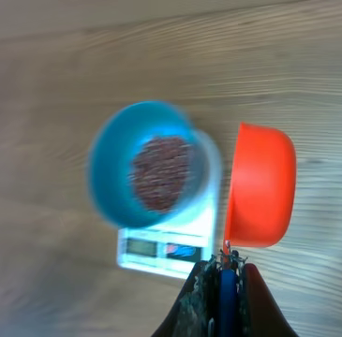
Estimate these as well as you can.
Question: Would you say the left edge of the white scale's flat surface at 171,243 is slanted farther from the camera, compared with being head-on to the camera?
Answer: Yep

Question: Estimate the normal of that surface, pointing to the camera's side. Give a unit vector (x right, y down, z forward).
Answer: (-0.54, -0.09, -0.84)

